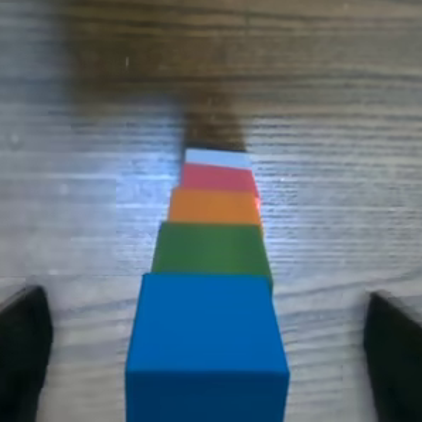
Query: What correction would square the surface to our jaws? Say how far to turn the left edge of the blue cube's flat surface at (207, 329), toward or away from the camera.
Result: 0 degrees
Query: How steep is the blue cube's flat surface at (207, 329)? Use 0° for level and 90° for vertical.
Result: 88 degrees
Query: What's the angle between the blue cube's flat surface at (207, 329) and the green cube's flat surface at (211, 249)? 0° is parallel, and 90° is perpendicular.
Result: 5 degrees
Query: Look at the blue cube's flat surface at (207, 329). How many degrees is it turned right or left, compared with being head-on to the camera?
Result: 2 degrees right
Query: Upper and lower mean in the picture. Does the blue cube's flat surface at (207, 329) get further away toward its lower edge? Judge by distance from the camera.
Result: no
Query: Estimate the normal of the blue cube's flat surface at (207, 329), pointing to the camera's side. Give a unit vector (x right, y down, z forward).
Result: (0.02, -0.90, -0.44)
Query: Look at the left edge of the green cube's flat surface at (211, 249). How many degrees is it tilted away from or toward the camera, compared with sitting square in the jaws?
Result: 0 degrees
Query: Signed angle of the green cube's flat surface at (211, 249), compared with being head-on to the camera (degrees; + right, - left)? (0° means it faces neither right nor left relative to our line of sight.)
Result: 2
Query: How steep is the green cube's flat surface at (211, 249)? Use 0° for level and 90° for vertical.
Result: 83 degrees
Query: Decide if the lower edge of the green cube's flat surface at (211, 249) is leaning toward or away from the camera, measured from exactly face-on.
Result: toward
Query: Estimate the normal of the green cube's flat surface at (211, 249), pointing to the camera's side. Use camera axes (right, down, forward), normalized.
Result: (0.02, -0.86, -0.52)
